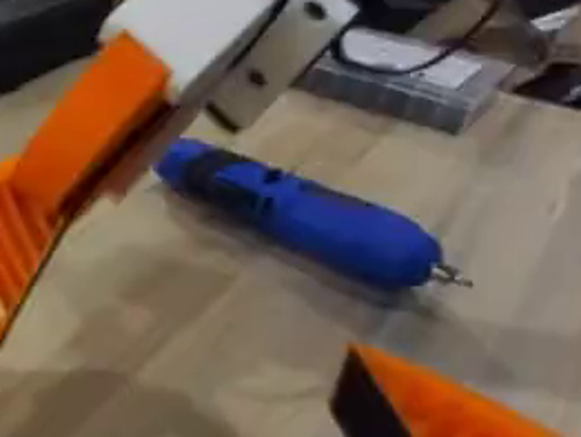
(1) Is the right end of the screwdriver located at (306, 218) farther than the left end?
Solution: No
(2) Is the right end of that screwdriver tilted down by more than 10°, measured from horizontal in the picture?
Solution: Yes
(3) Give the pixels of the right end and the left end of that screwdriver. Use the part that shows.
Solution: (468, 289) and (161, 155)
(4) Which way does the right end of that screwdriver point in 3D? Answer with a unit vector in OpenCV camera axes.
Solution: (0.83, 0.41, -0.37)
